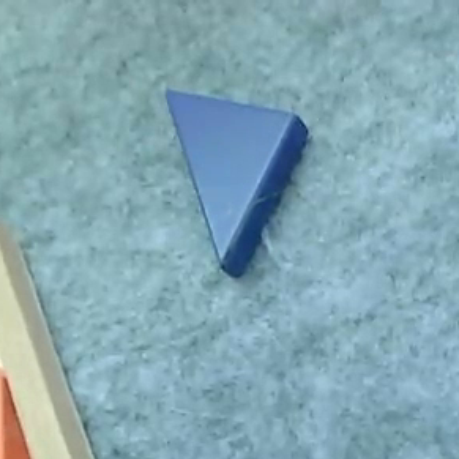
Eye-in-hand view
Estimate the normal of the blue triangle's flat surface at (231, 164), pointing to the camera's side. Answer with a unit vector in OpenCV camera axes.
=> (-0.53, -0.46, -0.72)
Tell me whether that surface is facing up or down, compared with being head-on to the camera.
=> Up
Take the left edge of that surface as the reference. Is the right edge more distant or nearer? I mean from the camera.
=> Nearer
